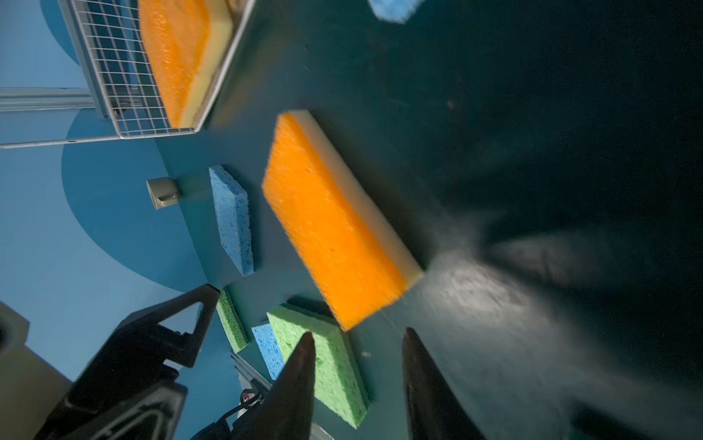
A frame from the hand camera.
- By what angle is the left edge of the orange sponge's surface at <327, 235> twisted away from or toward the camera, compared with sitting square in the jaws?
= Away by 46 degrees
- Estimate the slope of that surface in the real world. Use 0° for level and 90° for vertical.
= 0 degrees
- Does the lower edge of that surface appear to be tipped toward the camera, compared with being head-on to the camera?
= No
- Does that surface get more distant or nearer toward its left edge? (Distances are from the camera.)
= More distant
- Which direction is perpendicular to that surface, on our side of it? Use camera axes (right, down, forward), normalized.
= x=-0.71, y=0.32, z=-0.63
